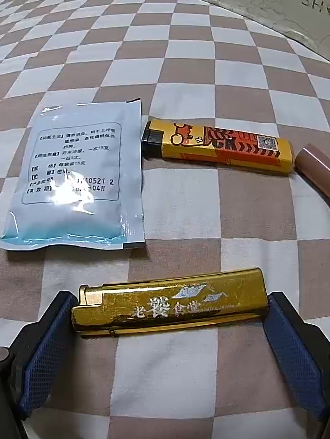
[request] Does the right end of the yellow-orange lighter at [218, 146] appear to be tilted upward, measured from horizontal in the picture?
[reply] No
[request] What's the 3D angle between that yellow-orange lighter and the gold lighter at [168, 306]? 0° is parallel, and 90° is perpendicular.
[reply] 16°
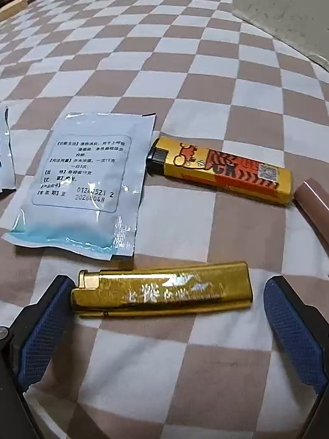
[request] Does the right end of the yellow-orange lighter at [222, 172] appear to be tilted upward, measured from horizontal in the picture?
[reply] No
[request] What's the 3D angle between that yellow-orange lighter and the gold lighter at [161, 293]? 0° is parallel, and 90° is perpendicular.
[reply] 22°
